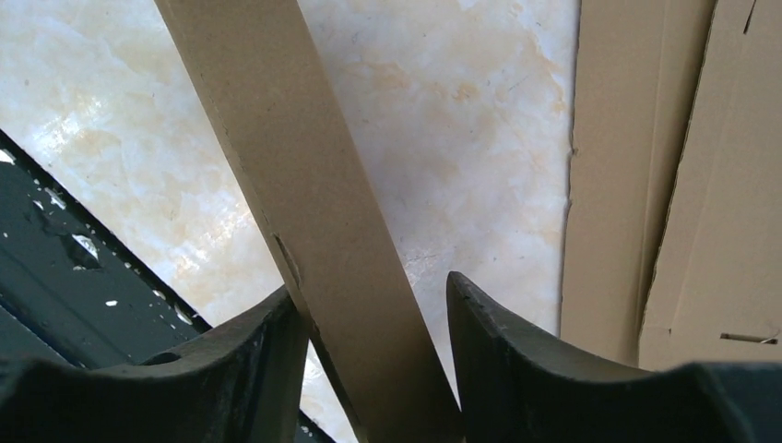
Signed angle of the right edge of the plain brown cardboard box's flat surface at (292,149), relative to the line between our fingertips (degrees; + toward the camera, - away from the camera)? -17
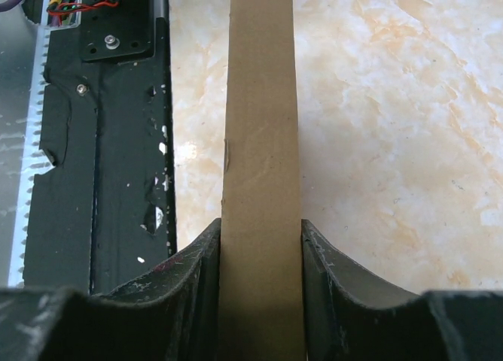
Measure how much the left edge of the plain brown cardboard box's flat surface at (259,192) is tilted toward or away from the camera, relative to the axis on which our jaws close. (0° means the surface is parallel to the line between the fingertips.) Toward by 5 degrees
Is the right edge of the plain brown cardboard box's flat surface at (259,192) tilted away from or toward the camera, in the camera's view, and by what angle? Away by 3 degrees
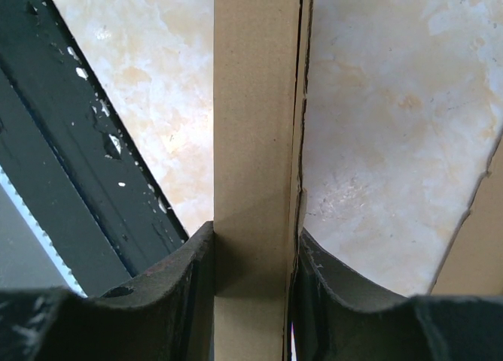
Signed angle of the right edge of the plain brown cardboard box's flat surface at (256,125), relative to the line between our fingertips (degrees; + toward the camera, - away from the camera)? 13
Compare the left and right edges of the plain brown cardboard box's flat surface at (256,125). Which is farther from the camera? Left
